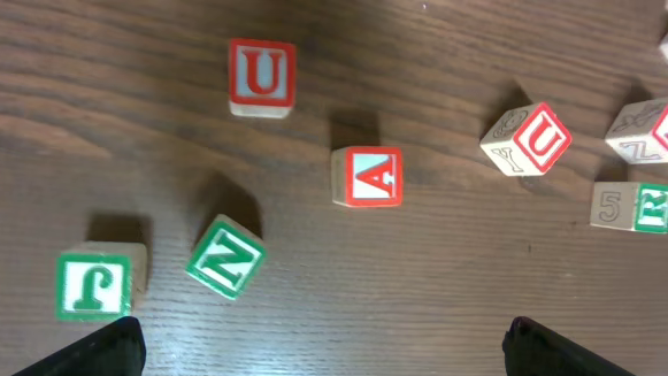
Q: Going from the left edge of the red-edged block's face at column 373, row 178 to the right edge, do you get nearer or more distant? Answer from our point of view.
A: More distant.
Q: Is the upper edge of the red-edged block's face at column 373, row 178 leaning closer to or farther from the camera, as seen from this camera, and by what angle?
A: Closer by 1°.
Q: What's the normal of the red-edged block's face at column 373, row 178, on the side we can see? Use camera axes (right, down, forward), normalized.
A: x=0.22, y=0.05, z=-0.97
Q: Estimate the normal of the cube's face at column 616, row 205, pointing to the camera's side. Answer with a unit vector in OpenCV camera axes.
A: x=-0.96, y=-0.09, z=-0.25
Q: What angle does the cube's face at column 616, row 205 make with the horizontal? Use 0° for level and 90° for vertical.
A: 90°.
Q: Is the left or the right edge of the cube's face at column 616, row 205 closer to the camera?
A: Right.
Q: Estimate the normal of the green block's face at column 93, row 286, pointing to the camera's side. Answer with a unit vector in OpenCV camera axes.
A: x=0.26, y=0.01, z=-0.96
